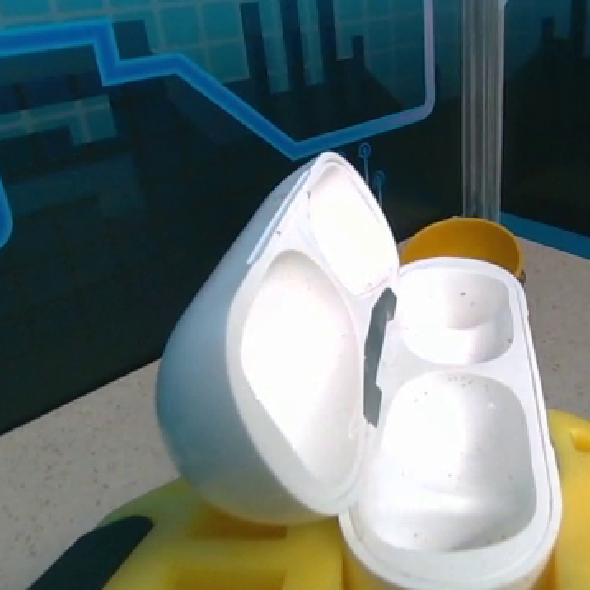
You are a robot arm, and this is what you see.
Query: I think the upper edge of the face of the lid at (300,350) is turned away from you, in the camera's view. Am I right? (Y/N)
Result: Y
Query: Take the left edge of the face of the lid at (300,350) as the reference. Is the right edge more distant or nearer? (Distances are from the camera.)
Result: More distant.
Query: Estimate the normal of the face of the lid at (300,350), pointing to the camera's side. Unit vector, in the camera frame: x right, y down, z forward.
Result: [0.79, -0.40, -0.46]
